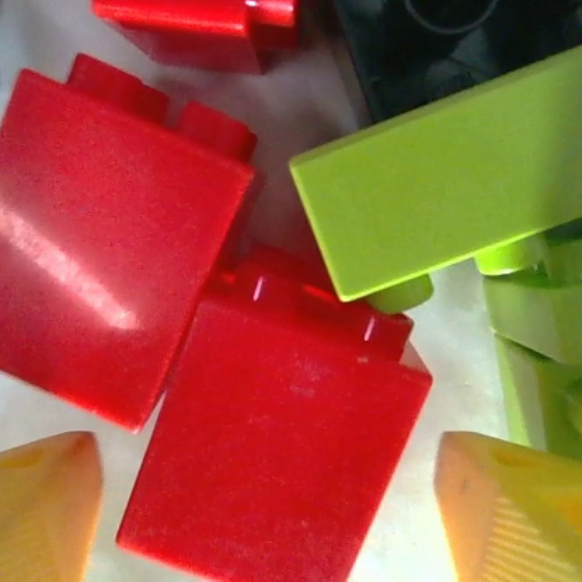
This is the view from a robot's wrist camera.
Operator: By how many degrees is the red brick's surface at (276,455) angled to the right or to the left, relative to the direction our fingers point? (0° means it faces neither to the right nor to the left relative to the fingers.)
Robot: 4° to the left
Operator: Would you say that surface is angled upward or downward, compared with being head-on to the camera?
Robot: downward
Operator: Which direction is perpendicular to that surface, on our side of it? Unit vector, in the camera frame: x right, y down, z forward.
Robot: (-0.03, 0.21, -0.98)
